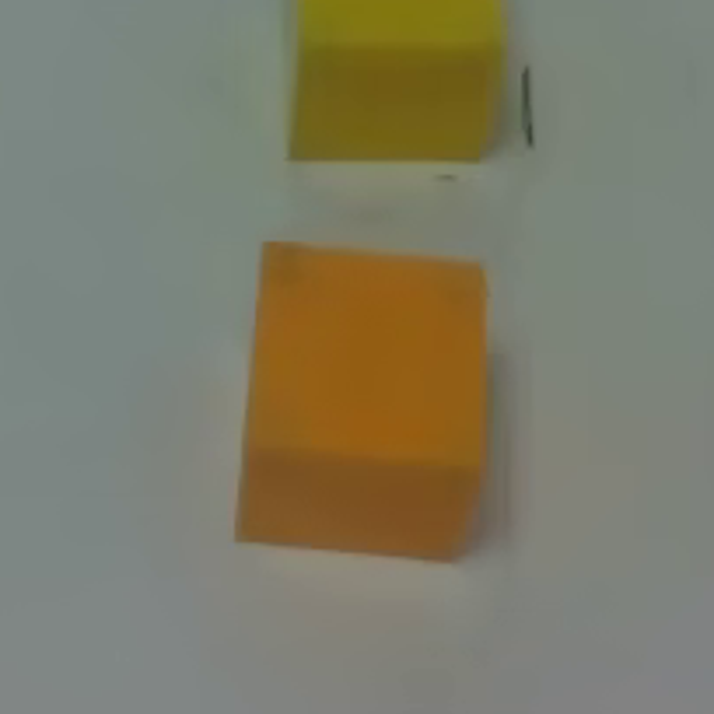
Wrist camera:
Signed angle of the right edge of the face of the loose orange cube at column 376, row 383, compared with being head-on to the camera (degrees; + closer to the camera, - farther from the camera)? -5
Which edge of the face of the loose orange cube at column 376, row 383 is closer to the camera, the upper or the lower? The lower edge.
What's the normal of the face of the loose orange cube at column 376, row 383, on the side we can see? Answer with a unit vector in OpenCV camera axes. (0.08, -0.39, -0.92)
